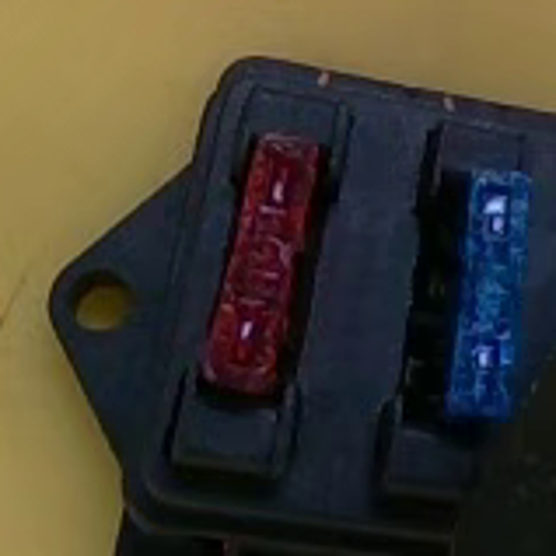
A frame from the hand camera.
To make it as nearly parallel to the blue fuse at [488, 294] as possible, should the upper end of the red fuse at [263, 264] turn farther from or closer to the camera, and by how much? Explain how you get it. Ends: upper [290, 137]; lower [236, 394]
Axis, lower to upper (right, down, forward): [0.18, -0.97, 0.19]
Other ends: upper [502, 171]; lower [474, 420]
Other axis, lower to upper: [0.15, -0.95, 0.26]
Result: turn it farther from the camera by 4 degrees
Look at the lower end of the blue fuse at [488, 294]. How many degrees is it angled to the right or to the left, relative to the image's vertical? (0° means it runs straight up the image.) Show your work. Ends: lower [474, 420]; upper [502, 171]
Result: left by 6 degrees
